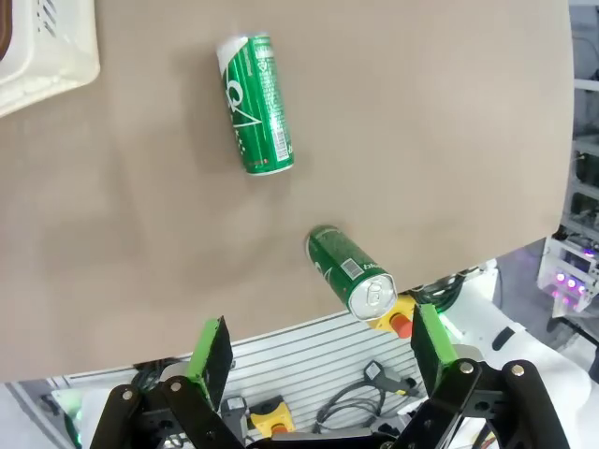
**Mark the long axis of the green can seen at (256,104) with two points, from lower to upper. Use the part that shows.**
(269,174) and (243,34)

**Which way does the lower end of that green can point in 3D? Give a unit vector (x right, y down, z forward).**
[0.16, 0.88, 0.44]

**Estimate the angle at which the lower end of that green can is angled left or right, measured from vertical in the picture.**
right by 11°

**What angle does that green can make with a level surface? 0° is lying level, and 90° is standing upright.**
2°

